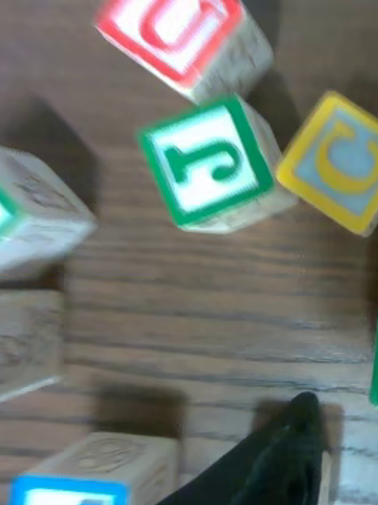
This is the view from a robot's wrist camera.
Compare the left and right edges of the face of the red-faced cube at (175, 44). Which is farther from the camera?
left
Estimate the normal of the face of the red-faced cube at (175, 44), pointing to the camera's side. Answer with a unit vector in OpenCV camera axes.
(-0.41, 0.03, -0.91)
